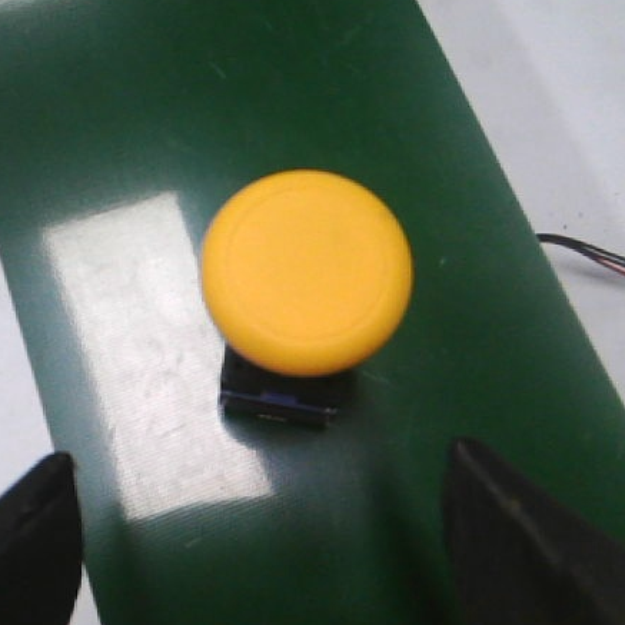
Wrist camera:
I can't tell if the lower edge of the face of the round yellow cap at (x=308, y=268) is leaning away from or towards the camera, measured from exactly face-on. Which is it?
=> towards the camera
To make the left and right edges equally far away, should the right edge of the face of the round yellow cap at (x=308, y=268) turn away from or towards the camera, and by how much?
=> turn it towards the camera by 5 degrees
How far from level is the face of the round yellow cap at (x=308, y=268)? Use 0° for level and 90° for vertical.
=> 1 degree
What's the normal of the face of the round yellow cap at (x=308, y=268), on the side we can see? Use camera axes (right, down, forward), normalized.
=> [0.09, -0.28, -0.96]
